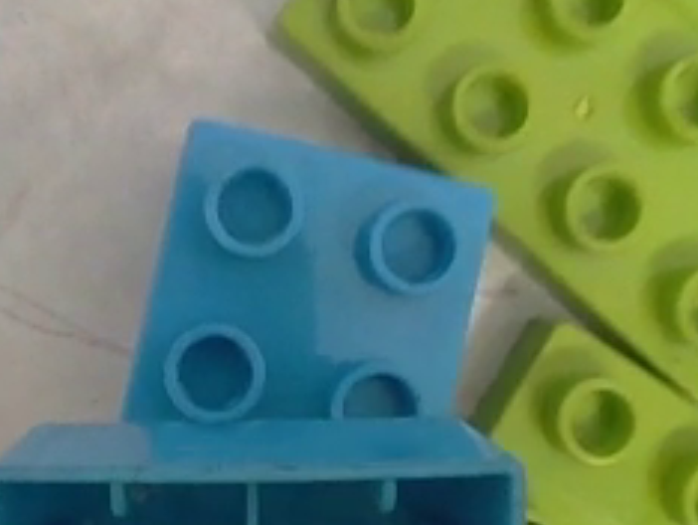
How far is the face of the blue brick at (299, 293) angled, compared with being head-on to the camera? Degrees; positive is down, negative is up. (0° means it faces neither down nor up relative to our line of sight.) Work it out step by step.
Normal (right, down, forward): [0.13, -0.03, -0.99]
Result: 0
